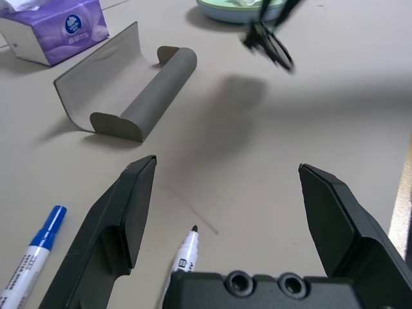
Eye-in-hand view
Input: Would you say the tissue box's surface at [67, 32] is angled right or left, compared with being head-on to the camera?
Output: Right.
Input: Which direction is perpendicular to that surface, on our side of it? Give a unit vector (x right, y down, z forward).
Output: [0.86, 0.35, -0.37]
